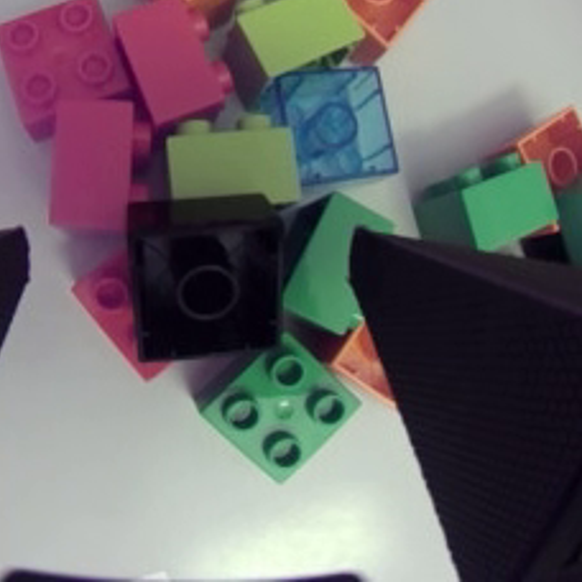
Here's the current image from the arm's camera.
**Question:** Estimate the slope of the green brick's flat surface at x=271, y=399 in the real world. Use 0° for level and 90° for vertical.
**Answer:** 1 degree

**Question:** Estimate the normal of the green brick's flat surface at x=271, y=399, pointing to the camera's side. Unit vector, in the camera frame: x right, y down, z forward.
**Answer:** (0.26, 0.01, -0.97)

